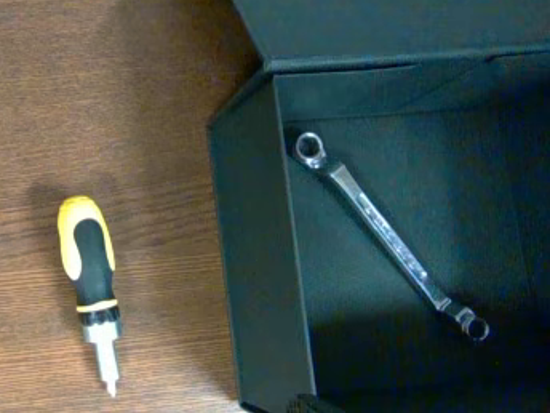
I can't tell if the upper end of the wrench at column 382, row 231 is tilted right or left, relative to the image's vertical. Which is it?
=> Left.
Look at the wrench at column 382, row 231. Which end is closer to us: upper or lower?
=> Upper.
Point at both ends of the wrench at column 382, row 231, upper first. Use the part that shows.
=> column 301, row 133 and column 476, row 343
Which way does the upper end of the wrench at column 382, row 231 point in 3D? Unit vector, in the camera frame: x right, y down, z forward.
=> x=-0.60, y=-0.78, z=-0.18
